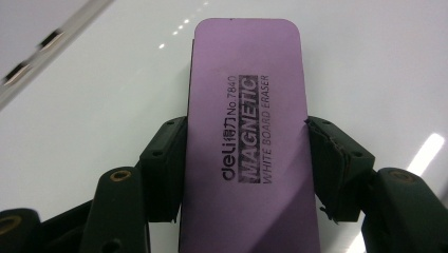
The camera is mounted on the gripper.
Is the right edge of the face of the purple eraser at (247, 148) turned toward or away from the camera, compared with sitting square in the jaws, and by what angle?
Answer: 0°
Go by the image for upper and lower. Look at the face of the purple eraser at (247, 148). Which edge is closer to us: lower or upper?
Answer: Lower
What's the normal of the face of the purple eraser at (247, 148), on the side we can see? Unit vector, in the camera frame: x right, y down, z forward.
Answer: [0.00, -0.30, -0.95]
